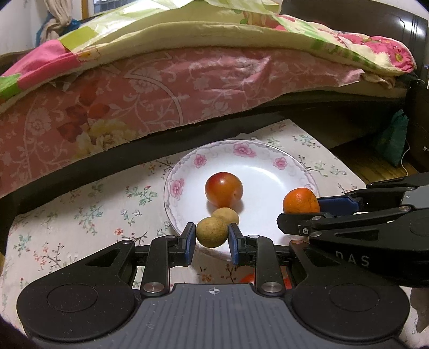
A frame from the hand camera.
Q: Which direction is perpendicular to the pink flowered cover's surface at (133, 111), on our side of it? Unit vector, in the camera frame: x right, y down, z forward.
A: x=0.41, y=0.33, z=-0.85
